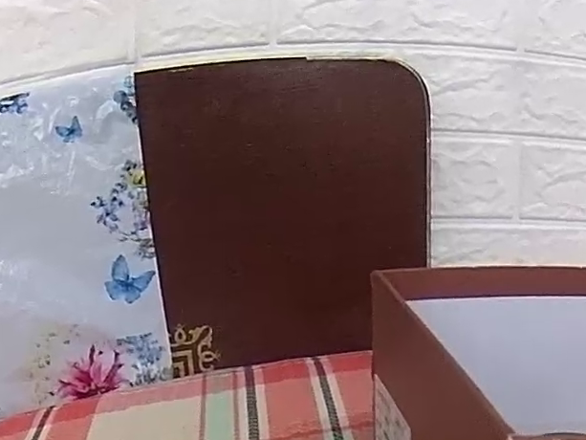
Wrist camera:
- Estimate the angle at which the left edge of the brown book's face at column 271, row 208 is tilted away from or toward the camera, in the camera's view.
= 6 deg toward
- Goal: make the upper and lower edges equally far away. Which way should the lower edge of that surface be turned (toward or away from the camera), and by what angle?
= turn it 4 deg toward the camera
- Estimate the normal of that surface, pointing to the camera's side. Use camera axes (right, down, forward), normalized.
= (0.12, 0.09, -0.99)
